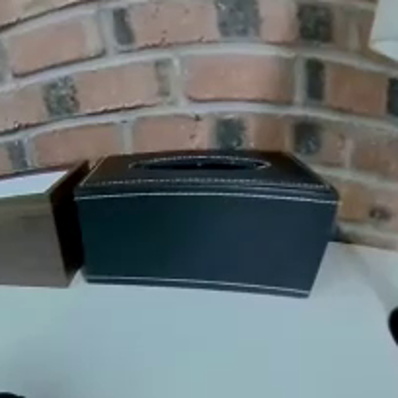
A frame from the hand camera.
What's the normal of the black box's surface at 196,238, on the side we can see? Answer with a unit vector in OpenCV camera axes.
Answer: (0.05, 0.35, -0.94)
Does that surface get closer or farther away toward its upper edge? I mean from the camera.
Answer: closer
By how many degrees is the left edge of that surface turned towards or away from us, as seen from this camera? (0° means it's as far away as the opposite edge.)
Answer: towards by 2°
